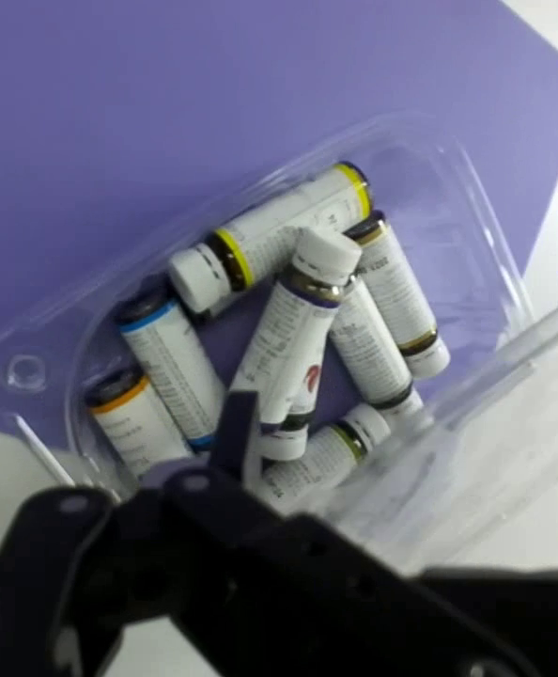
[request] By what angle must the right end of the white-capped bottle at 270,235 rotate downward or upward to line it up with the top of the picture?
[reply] Turn it down by 33 deg.
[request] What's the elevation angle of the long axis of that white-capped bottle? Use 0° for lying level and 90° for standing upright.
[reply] 2 deg.
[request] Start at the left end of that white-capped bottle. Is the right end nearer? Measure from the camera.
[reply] No.
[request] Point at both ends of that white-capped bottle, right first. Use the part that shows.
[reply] 363,176 and 179,295
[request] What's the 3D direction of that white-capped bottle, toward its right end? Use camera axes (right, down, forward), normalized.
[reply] [0.79, -0.56, 0.24]
